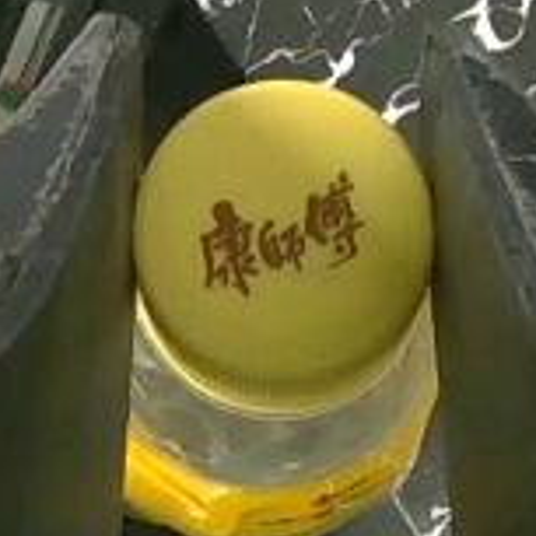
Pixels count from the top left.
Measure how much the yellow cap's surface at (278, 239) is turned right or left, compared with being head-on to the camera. Right by 5 degrees
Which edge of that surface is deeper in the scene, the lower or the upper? The upper edge
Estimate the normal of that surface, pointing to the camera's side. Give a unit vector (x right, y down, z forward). (0.09, -0.16, -0.98)
